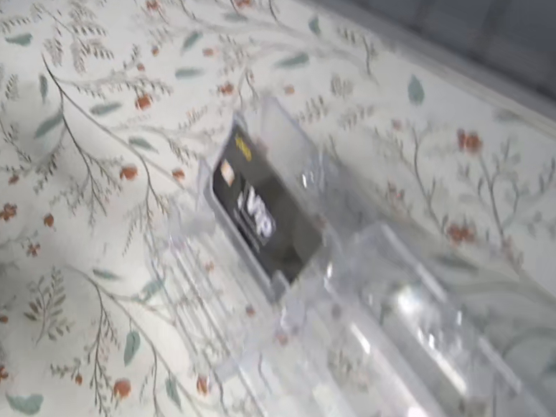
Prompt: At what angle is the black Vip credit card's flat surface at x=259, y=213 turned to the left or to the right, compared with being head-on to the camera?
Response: to the left by 50 degrees

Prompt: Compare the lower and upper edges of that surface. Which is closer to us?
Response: the upper edge

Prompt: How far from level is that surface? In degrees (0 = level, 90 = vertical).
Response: 65 degrees

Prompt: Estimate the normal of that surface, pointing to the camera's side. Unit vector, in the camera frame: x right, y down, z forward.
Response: (-0.73, 0.18, -0.66)

